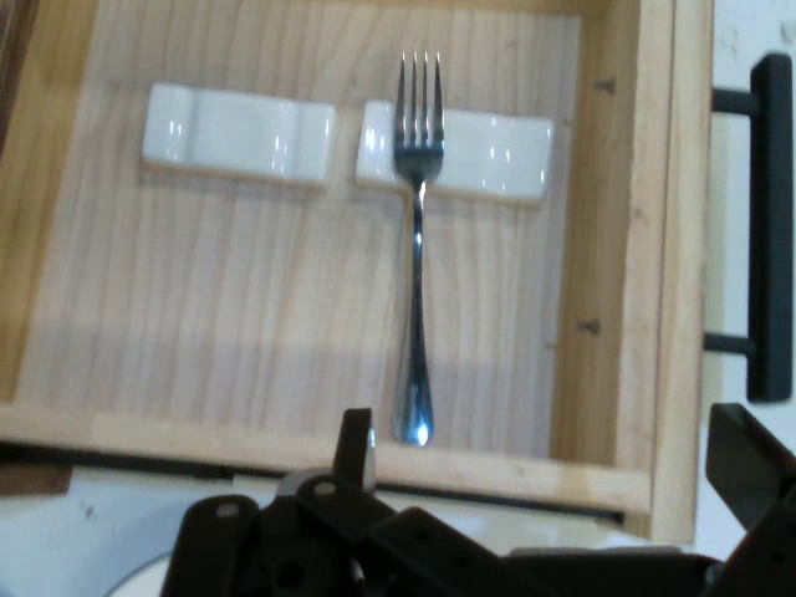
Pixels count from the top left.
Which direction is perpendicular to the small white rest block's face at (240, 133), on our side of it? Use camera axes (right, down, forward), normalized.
[-0.08, -0.03, -1.00]
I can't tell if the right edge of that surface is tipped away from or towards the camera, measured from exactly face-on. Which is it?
towards
